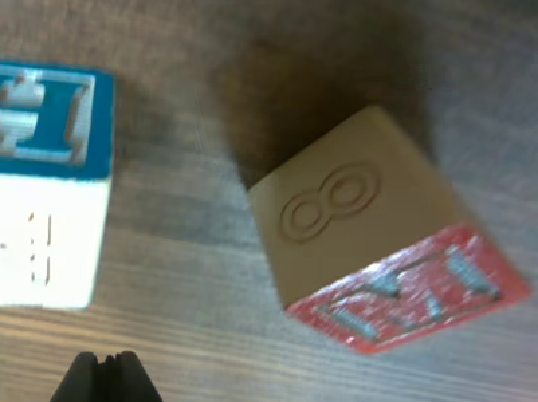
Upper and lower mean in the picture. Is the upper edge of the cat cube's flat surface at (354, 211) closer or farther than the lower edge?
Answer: farther
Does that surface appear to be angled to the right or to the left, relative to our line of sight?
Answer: left
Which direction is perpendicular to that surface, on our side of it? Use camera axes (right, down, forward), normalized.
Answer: [-0.57, -0.40, -0.72]
